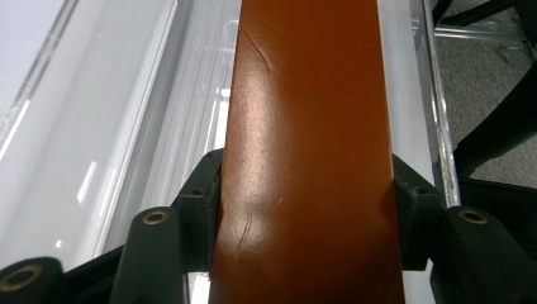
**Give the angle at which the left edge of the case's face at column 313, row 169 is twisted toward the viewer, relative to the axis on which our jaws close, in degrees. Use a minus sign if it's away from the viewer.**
-3

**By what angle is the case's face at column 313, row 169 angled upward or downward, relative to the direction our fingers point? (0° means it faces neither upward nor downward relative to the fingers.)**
up by 36°

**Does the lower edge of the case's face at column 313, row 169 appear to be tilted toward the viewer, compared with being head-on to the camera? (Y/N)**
Y

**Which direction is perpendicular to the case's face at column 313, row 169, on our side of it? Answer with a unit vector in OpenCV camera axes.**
x=-0.05, y=-0.30, z=-0.95

